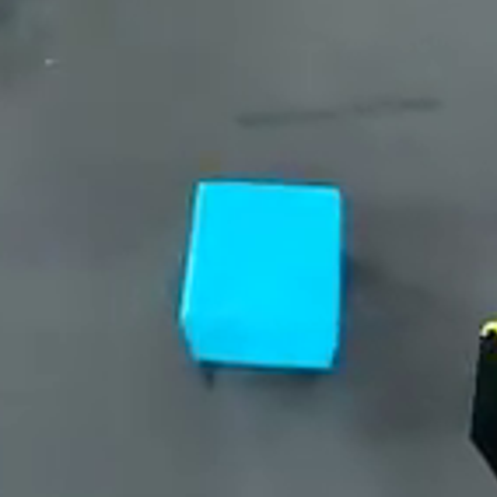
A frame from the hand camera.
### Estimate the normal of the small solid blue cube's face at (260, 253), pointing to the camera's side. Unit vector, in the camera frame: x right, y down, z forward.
(-0.02, -0.37, -0.93)

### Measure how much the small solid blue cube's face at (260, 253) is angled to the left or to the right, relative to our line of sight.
0 degrees.

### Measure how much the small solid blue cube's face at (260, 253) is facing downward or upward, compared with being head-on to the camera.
Up by 21 degrees.

